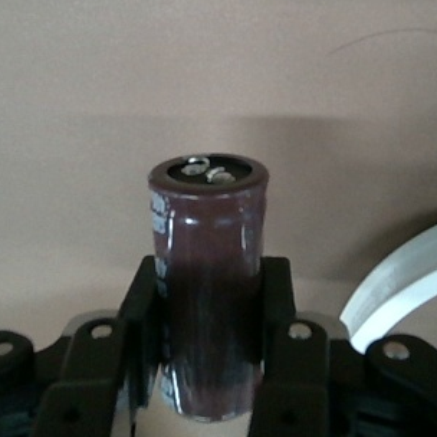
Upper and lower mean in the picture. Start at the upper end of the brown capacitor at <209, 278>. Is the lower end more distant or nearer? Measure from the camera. more distant
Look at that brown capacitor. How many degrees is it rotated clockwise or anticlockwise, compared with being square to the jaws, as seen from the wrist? 0 degrees
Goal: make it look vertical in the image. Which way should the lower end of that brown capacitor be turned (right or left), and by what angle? turn it left by 2 degrees
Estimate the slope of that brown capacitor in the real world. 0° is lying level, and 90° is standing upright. 10 degrees
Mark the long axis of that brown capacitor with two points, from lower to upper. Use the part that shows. <214, 420> and <206, 154>
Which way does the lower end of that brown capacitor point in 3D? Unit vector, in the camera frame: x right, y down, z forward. [0.03, 0.94, 0.35]
